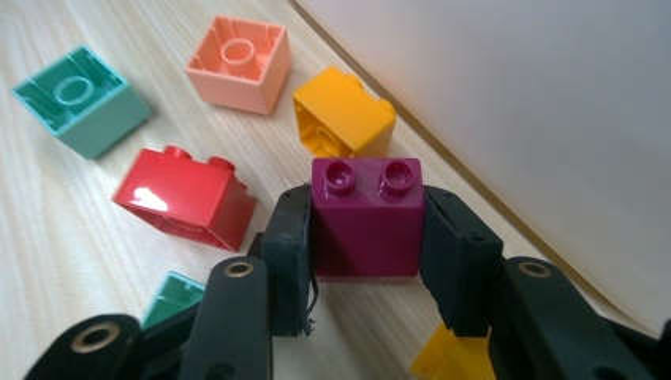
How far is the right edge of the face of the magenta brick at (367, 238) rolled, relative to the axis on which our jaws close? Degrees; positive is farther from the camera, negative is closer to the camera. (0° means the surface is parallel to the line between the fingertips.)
-1

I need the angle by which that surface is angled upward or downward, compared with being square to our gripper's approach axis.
down by 11 deg

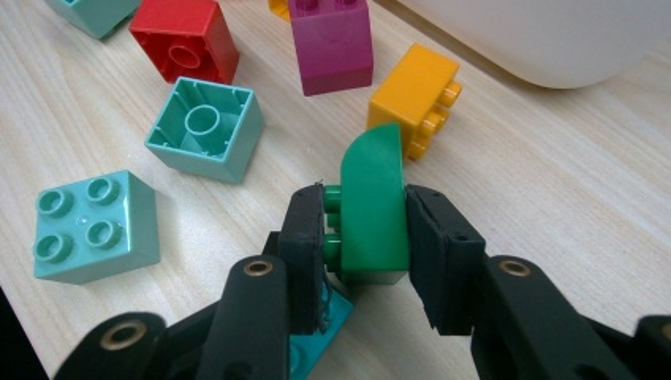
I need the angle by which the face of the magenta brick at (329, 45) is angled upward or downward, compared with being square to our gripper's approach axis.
down by 7 deg

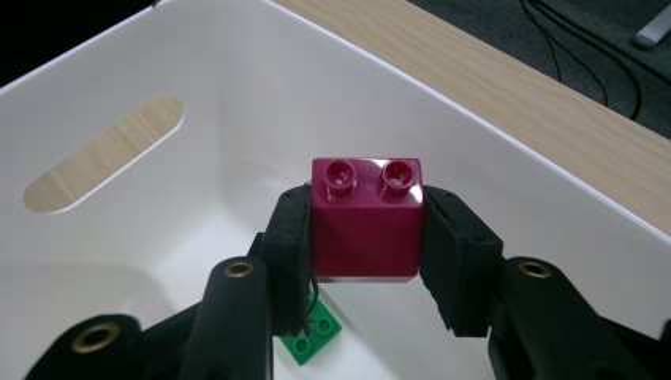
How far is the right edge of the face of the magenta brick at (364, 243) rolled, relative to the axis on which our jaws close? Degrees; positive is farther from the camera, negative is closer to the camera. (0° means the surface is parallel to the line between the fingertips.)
-3

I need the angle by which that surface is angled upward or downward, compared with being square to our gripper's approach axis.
down by 2 deg

